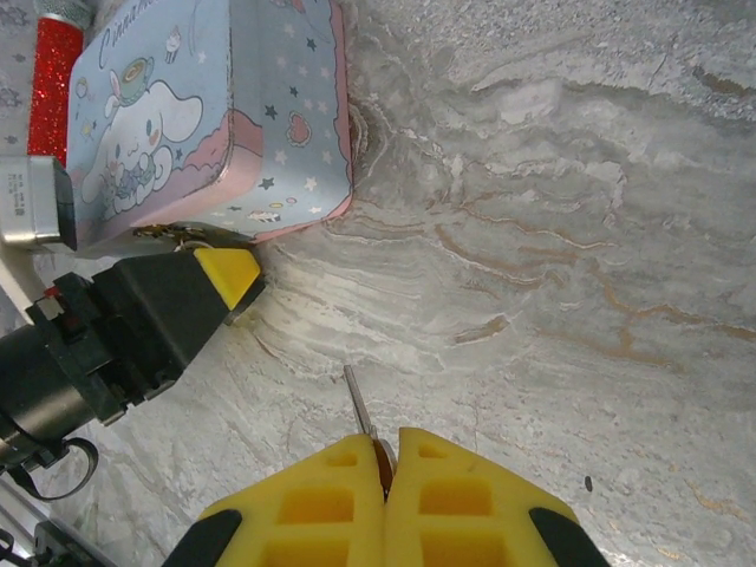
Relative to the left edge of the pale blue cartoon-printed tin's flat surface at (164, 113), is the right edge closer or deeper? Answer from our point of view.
closer
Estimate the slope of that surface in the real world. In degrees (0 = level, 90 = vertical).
1 degree
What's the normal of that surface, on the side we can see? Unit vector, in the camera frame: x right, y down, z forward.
[-0.62, -0.06, -0.78]
